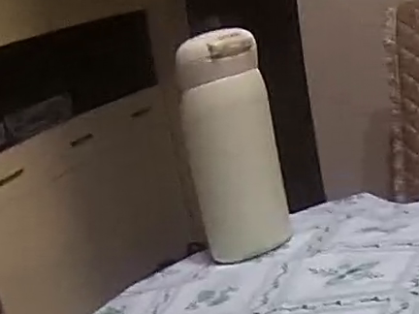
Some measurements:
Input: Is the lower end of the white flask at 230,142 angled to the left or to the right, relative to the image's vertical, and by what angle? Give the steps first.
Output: Ends: lower 253,258; upper 213,26
Result: Right by 10 deg
